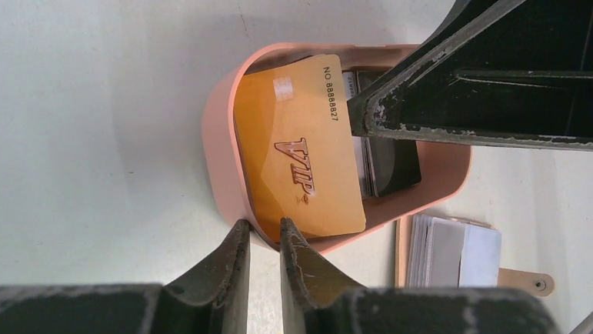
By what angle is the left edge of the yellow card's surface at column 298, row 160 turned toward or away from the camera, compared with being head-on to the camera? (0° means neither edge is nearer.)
Away by 1 degree
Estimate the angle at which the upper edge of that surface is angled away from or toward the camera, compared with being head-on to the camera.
Toward by 3 degrees
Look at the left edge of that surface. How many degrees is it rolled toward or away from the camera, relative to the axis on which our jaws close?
Away by 6 degrees
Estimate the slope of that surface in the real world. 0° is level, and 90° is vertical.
39 degrees
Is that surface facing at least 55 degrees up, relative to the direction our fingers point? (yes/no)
No
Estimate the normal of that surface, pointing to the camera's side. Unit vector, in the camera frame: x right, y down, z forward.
x=-0.03, y=0.08, z=-1.00
